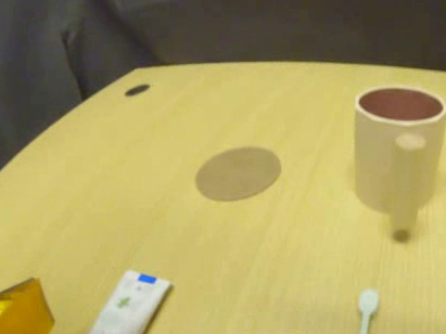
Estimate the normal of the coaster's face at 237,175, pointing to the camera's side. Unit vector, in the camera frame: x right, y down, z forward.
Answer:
x=-0.25, y=-0.78, z=-0.58
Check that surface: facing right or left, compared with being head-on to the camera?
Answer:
left
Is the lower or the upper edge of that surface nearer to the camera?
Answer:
lower
